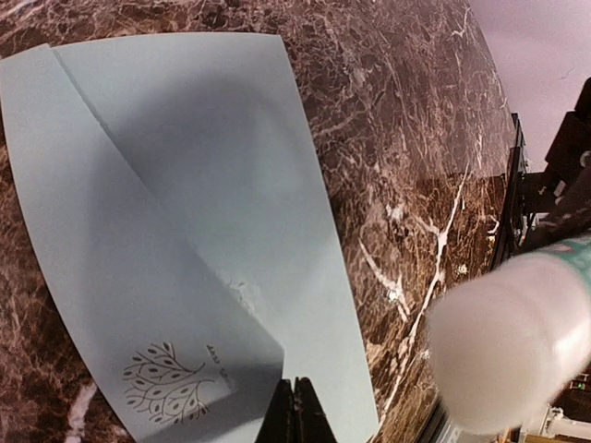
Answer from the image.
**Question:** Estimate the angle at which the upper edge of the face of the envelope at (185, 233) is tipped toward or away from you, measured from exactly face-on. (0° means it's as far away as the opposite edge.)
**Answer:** 0 degrees

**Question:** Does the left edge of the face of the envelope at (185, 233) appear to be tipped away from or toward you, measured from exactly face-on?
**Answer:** toward

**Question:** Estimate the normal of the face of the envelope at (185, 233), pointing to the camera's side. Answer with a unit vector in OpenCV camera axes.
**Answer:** [0.65, -0.03, -0.76]

